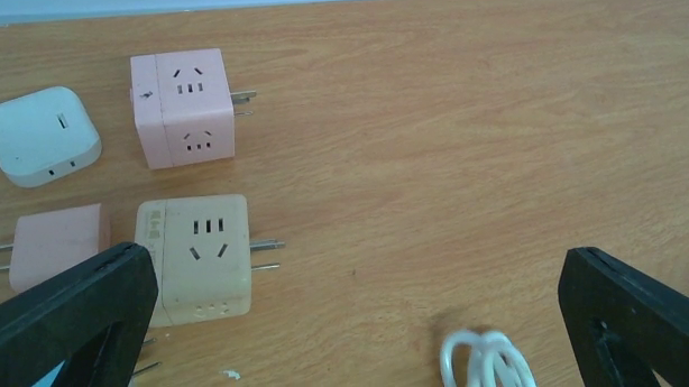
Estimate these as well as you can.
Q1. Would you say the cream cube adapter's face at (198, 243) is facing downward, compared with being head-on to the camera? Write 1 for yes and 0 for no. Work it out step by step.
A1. Normal (right, down, forward): [0.18, -0.45, -0.88]
Result: 0

